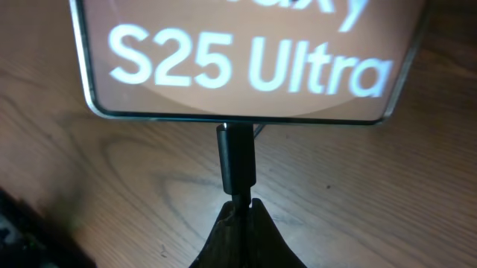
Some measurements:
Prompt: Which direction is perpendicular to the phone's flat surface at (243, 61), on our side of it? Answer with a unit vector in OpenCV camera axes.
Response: x=0.16, y=0.44, z=-0.89

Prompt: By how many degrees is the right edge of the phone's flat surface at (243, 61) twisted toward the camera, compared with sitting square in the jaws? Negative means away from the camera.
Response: -9

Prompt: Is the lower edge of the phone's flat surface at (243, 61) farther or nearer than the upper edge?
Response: farther

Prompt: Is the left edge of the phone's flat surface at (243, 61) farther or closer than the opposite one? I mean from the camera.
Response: closer

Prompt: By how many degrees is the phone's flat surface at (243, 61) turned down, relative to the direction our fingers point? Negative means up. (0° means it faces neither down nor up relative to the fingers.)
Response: 1

